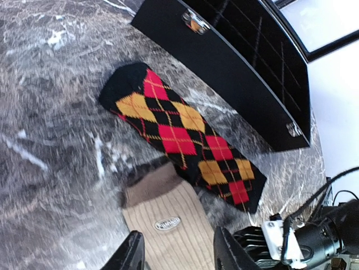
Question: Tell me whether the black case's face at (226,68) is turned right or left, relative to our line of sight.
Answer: left

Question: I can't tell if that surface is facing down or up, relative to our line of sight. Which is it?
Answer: down

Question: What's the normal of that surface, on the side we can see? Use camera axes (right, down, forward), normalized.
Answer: x=-0.37, y=0.83, z=-0.42

